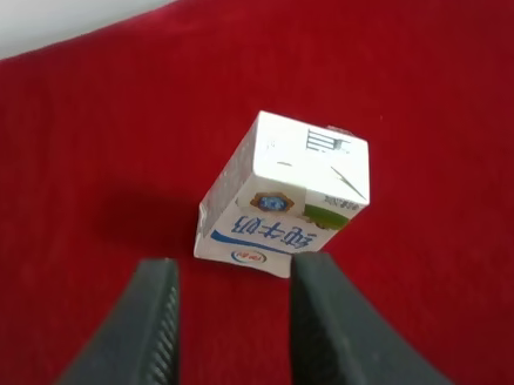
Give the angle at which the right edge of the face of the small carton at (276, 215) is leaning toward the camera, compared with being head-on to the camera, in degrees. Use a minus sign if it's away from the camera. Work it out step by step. Normal (right, down, forward): (-0.04, 0.86, -0.51)
Result: 3
